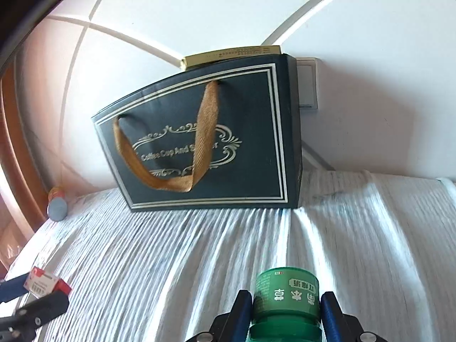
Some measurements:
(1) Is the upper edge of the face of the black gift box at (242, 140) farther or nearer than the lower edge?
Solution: Nearer
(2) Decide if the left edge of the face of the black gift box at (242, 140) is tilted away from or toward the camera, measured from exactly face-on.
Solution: Away from the camera
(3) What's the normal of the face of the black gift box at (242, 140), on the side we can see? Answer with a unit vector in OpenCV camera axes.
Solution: x=-0.30, y=0.48, z=-0.82
